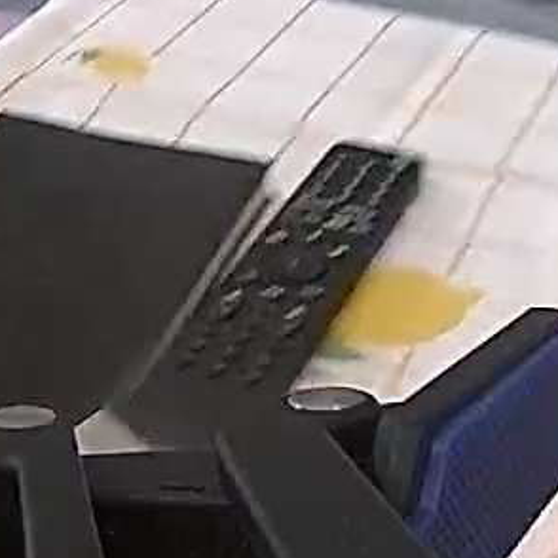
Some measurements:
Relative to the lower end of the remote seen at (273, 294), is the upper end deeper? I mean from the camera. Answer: Yes
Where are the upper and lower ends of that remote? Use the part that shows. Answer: (402, 146) and (149, 443)
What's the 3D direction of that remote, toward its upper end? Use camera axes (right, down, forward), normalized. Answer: x=0.48, y=-0.53, z=0.70
